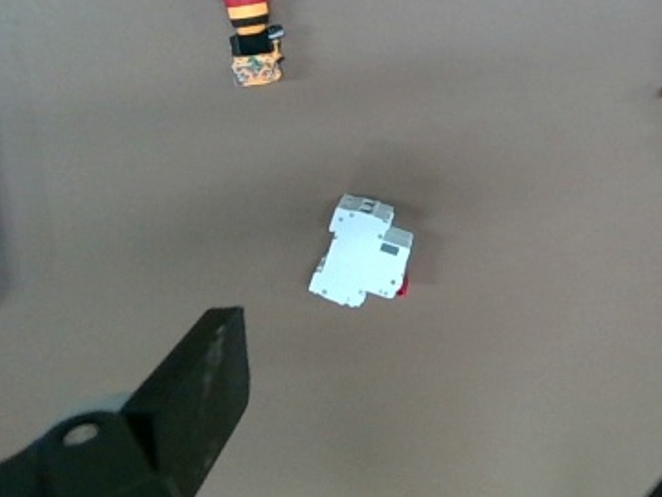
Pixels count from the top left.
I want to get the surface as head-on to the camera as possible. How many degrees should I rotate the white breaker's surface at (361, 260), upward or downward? Turn it up by 22 degrees.
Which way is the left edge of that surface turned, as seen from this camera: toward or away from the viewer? Away.
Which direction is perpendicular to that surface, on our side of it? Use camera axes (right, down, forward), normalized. (-0.19, 0.36, -0.92)
